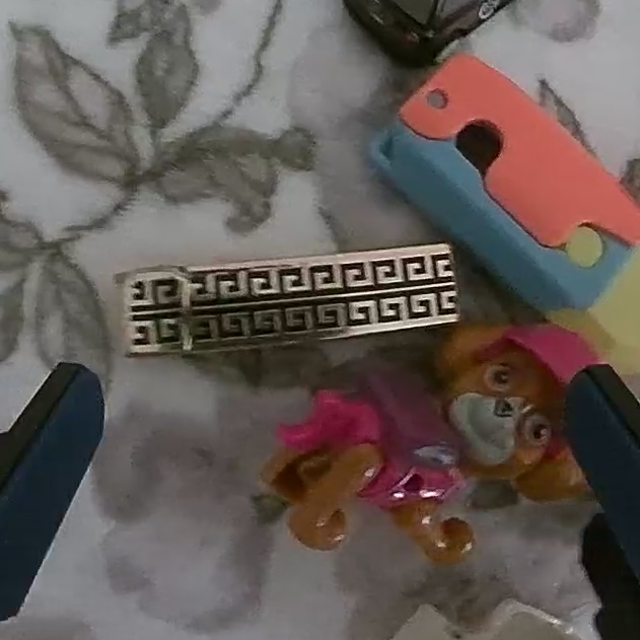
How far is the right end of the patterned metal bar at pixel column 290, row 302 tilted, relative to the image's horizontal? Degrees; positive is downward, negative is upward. -7
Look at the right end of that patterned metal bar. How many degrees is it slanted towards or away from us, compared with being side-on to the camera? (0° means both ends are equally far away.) 4 deg away.
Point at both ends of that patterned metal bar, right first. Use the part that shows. column 460, row 278 and column 120, row 322
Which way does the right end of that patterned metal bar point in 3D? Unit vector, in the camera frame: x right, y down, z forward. x=0.99, y=-0.14, z=0.10
